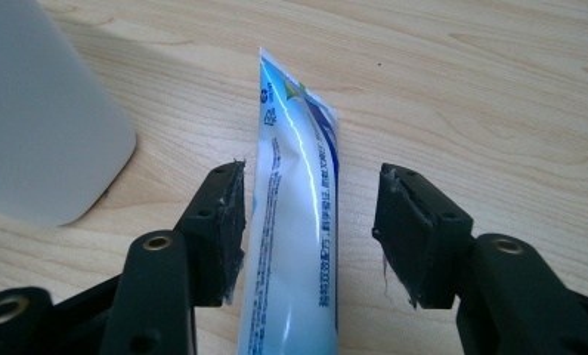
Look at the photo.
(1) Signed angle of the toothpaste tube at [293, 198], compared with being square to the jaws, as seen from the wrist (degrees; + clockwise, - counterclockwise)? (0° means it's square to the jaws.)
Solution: 0
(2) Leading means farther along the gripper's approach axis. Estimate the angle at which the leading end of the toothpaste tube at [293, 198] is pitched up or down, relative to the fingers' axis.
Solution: 52° up
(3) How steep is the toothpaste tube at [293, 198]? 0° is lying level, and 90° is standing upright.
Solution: 3°
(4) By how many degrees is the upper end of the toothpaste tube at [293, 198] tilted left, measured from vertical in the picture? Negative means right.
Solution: 0
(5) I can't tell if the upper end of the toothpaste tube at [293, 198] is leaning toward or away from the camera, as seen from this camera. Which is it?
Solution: away
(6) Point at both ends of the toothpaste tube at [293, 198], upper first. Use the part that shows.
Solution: [292, 49] and [293, 354]
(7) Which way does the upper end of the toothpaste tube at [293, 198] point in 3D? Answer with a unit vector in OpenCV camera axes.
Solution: x=-0.01, y=-0.93, z=0.36
